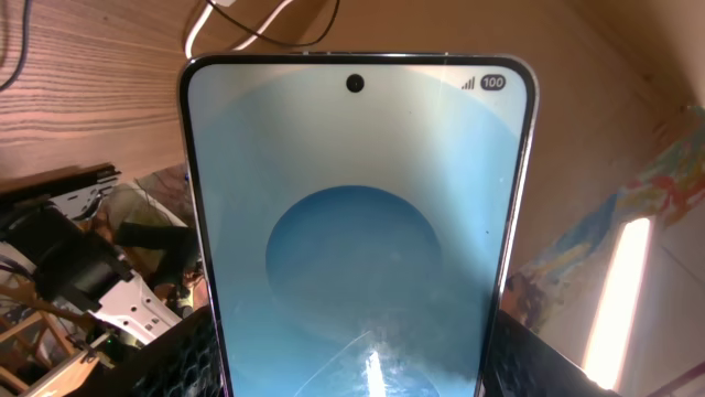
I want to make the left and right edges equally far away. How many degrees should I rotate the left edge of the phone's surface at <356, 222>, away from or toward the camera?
turn it toward the camera by 1 deg
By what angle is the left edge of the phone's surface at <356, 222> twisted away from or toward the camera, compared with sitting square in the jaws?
away by 1 deg
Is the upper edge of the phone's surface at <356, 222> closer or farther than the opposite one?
closer
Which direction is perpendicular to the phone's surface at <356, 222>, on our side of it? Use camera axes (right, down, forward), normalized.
x=-0.03, y=0.32, z=-0.95
